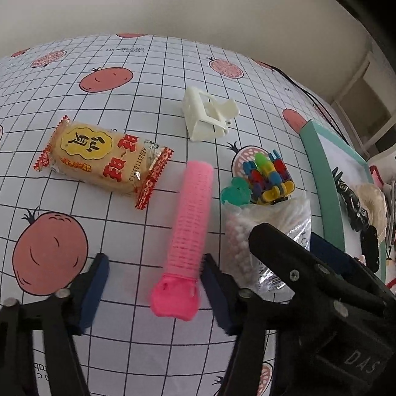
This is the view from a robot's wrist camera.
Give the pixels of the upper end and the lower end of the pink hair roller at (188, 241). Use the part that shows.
(201, 161) and (170, 318)
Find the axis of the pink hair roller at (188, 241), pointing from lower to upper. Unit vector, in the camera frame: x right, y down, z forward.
x=0.14, y=-0.87, z=0.46
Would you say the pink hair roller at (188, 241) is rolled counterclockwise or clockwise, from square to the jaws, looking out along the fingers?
CW
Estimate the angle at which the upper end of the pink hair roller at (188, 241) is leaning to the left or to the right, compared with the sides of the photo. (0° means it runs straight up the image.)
Right by 11 degrees
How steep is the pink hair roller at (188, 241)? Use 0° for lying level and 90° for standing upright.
2 degrees
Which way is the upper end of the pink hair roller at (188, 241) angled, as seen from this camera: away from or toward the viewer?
Away
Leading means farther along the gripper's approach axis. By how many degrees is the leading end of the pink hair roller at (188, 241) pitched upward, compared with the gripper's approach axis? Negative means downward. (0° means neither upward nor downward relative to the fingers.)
53
